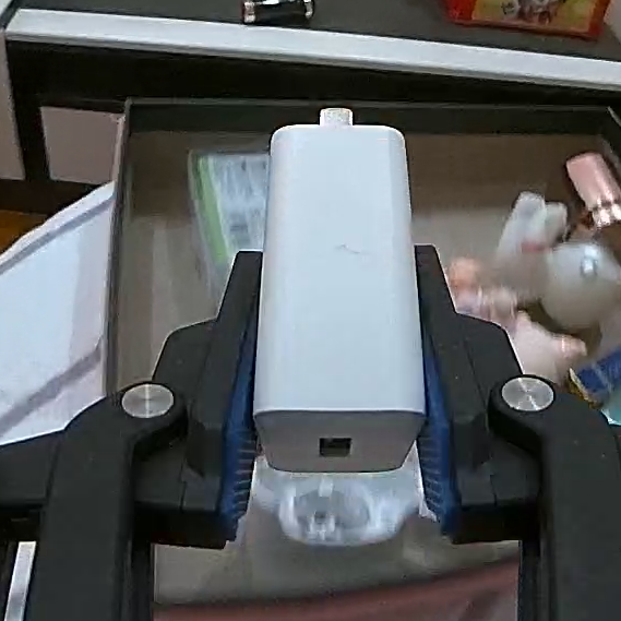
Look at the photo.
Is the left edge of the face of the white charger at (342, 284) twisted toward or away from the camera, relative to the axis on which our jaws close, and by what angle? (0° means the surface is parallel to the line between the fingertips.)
0 deg
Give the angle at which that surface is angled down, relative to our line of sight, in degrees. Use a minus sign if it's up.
-29
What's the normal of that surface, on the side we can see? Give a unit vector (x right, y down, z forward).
(-0.01, -0.45, -0.89)
